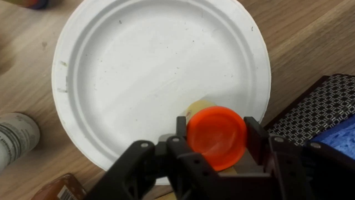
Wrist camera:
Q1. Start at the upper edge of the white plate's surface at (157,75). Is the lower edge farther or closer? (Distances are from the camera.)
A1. Farther

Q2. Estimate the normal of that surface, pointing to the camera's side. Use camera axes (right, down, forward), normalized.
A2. (0.08, 0.27, -0.96)

